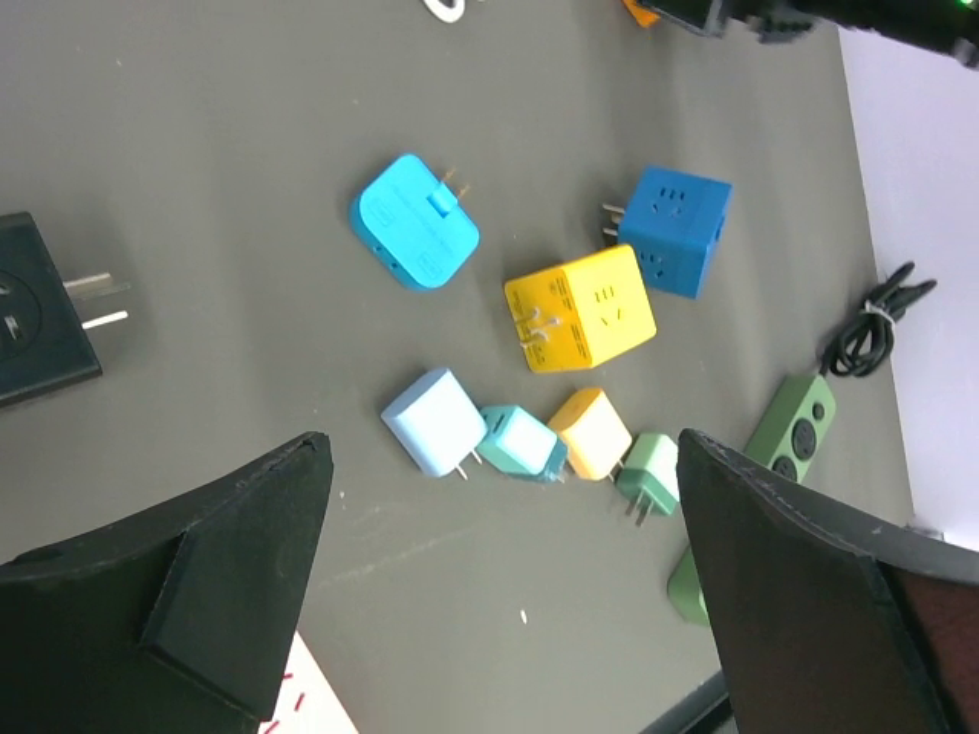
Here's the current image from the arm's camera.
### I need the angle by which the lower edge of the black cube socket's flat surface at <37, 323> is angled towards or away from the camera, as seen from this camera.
8 degrees towards

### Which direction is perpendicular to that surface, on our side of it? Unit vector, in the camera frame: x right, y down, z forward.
[0.58, -0.08, -0.81]

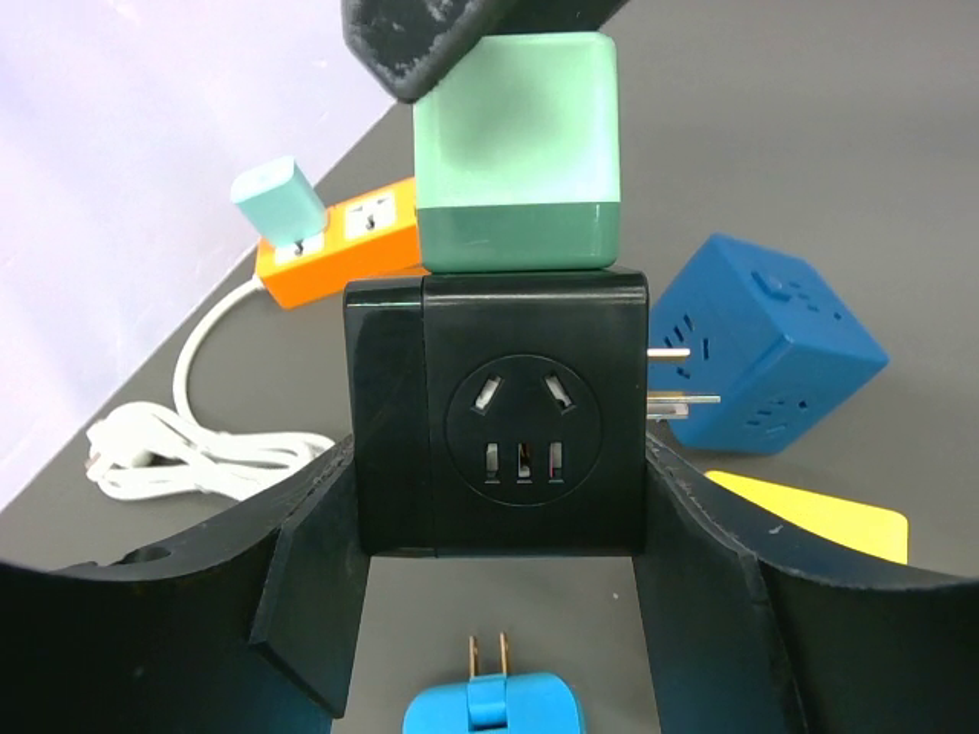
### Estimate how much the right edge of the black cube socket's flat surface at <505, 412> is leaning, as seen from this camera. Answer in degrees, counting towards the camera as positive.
1

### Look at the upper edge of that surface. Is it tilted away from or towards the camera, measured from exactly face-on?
towards

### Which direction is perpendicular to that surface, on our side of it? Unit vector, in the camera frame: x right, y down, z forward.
[-0.04, 0.14, -0.99]

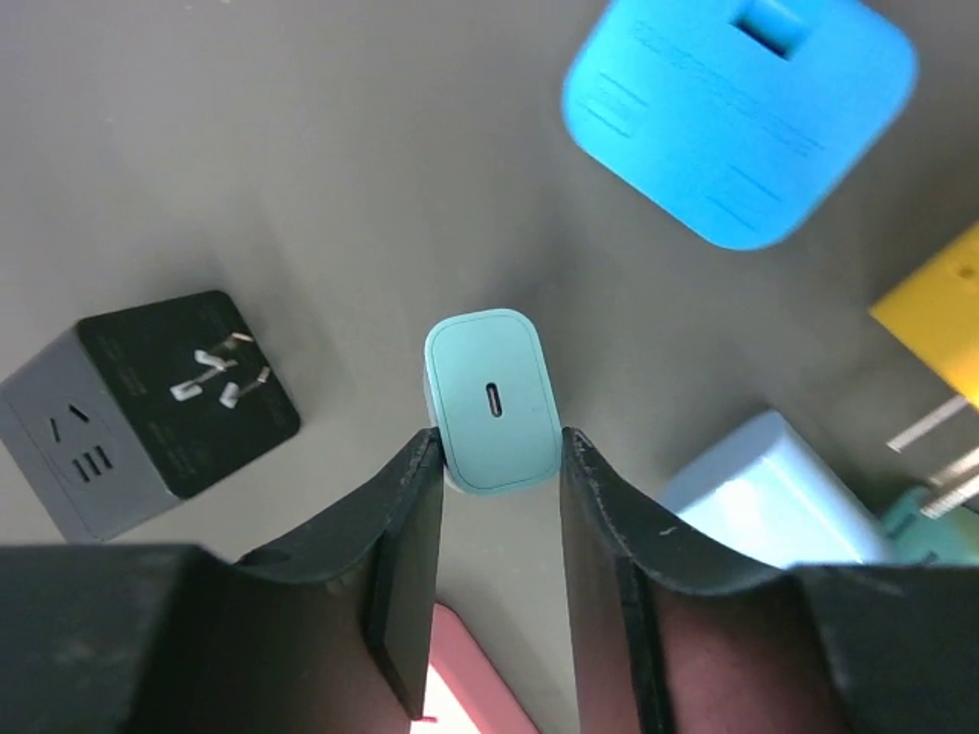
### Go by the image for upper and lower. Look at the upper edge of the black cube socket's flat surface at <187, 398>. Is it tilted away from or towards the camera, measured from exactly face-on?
away

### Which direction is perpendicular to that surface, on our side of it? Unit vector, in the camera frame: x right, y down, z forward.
[0.80, -0.36, -0.48]

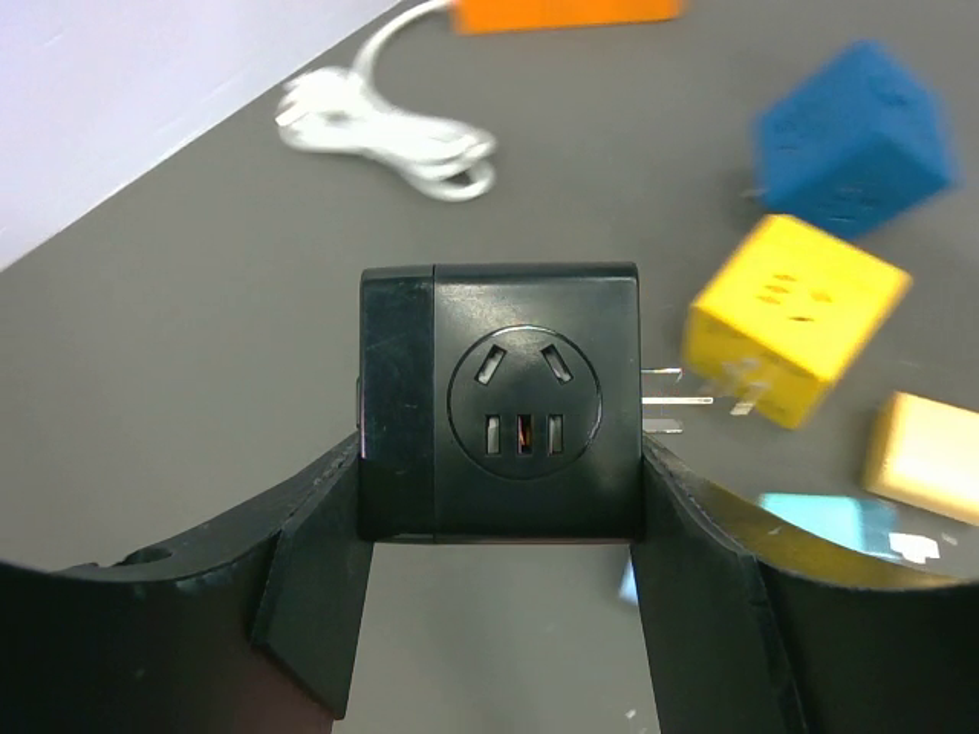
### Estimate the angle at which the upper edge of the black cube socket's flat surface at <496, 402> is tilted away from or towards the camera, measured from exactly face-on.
0 degrees

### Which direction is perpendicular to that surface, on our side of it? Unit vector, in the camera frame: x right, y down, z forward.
[-0.06, -0.06, -1.00]

